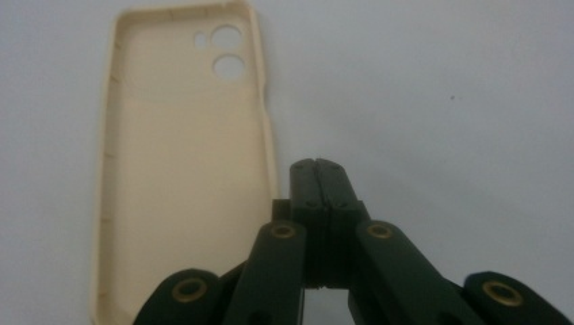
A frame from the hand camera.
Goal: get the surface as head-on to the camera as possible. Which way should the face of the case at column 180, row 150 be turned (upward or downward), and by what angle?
turn it 23 deg down
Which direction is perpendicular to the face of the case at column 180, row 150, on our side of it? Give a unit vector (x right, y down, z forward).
[0.00, -0.33, -0.94]
